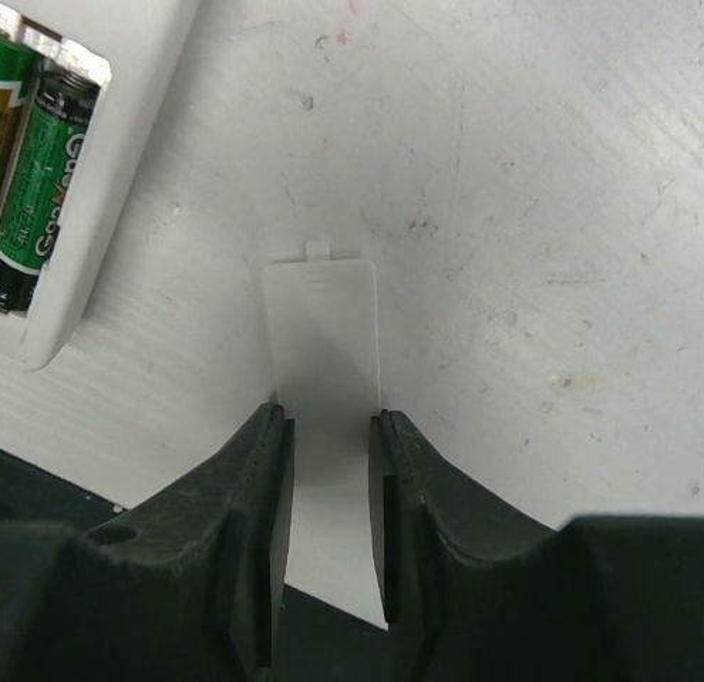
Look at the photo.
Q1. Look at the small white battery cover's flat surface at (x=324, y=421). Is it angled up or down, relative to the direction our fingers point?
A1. up

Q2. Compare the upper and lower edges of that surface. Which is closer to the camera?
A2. the upper edge

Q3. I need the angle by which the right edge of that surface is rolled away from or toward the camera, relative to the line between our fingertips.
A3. 2° away from the camera

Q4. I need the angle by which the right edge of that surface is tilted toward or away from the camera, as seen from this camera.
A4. 1° away from the camera

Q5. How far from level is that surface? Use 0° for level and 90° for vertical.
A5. 0°

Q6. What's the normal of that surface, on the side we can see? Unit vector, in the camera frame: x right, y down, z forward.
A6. (0.05, 0.49, -0.87)

